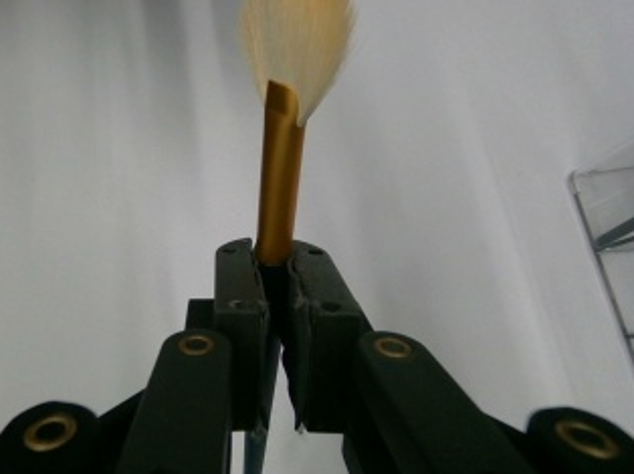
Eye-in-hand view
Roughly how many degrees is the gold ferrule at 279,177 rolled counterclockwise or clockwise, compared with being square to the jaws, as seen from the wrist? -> 0°
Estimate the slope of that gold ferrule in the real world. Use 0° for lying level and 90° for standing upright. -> 44°
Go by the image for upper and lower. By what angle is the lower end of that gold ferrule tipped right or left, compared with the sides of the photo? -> 4° left
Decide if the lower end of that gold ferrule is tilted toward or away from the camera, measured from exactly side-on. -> away
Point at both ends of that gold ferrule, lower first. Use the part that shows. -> 272,265 and 286,83
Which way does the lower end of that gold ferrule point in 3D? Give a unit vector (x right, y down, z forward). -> x=-0.11, y=0.89, z=0.44
